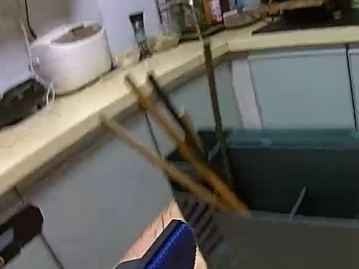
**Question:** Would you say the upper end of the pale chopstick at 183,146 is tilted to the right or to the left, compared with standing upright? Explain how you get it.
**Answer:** Ends: upper 125,75; lower 245,213
Axis, lower to upper (right, down, forward): x=-0.66, y=-0.75, z=-0.09
Up: x=-0.30, y=-0.89, z=-0.35
Result: To the left.

